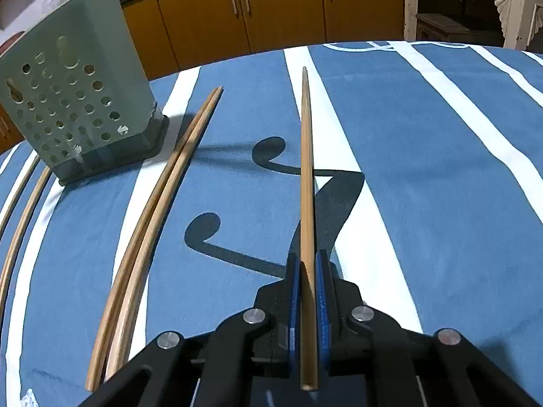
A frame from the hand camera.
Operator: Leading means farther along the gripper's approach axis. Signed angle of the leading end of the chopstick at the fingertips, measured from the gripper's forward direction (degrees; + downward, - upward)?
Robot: -35
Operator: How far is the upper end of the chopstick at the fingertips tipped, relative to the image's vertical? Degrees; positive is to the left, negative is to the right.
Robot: 1
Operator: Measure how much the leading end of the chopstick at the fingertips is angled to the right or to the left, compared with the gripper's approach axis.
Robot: 1 deg left.
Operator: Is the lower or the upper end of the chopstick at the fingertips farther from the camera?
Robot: Upper.
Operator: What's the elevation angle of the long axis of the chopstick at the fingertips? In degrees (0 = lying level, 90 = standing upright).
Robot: 0 deg.
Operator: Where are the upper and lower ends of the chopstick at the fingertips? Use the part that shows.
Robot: (305, 67) and (309, 390)
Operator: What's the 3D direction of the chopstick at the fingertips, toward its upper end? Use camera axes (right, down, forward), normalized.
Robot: x=0.07, y=-0.79, z=0.61
